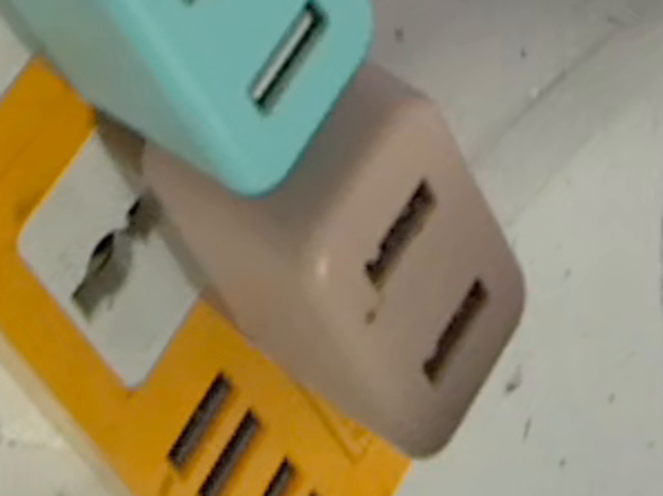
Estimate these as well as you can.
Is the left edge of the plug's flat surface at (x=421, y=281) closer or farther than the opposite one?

closer

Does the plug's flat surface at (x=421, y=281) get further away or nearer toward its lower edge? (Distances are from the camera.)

further away

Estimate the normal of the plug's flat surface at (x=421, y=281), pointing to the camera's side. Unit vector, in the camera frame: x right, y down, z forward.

(0.67, 0.38, -0.64)

